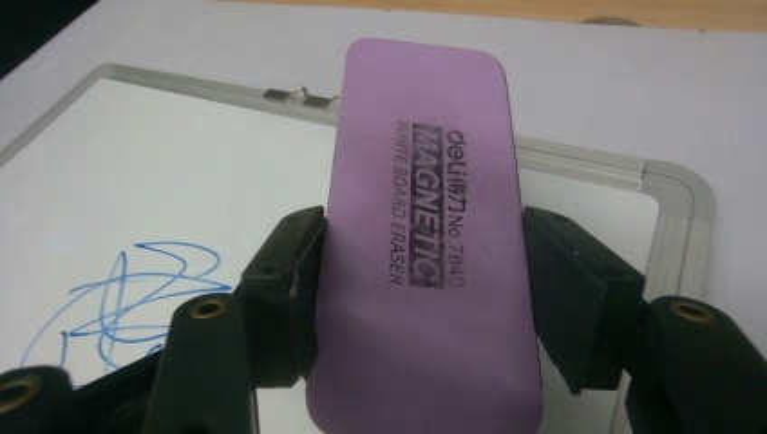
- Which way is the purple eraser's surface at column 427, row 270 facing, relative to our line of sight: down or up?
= up
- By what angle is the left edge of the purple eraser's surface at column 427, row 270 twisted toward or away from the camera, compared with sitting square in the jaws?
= toward the camera by 3 degrees
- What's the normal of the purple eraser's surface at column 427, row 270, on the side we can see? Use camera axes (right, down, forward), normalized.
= x=0.07, y=-0.29, z=-0.96
